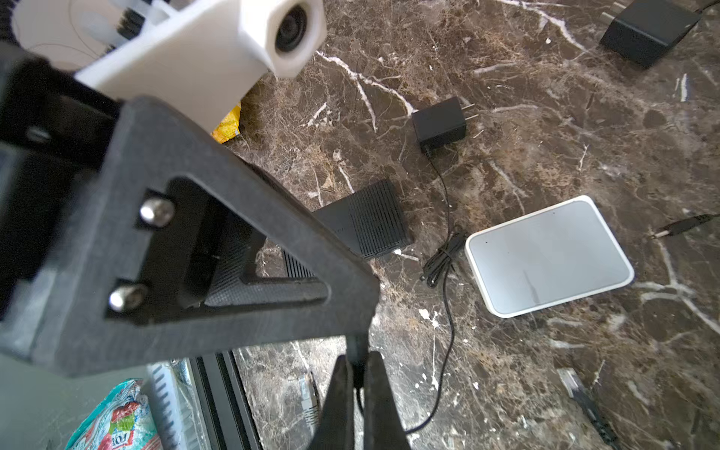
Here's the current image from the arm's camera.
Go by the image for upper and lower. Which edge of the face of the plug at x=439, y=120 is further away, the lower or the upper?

Upper

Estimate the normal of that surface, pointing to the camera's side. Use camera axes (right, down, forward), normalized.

[-0.32, -0.25, -0.91]

